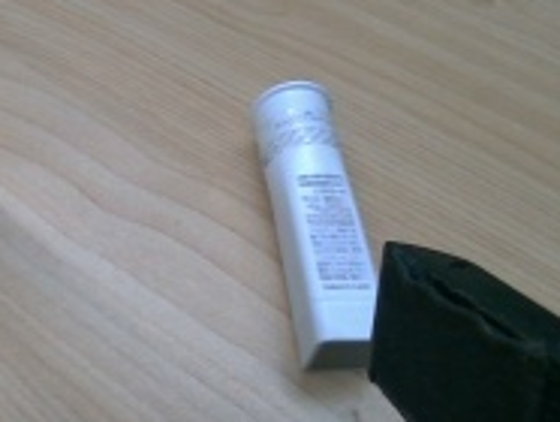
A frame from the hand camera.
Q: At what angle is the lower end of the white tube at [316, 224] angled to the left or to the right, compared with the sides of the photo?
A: Right by 12 deg.
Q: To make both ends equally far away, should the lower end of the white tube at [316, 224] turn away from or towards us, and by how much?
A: Turn it away from us by 34 deg.
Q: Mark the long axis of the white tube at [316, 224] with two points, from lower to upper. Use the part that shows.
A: [345, 368] and [287, 83]
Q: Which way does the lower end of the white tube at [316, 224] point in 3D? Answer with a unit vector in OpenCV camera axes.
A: (0.14, 0.81, -0.57)
